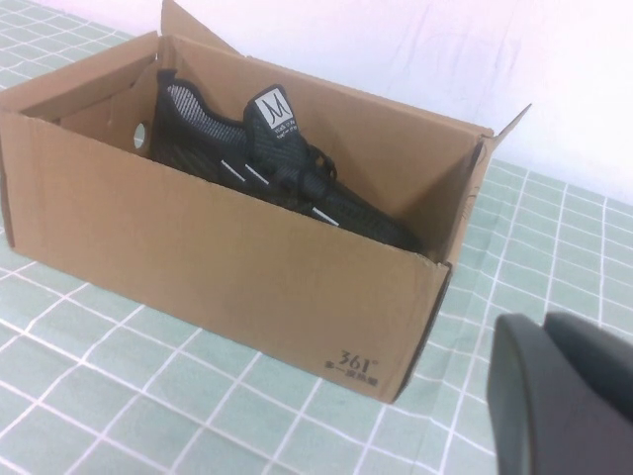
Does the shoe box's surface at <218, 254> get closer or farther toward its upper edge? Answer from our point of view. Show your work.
Normal (right, down, forward): [-0.36, 0.52, -0.77]
Result: closer
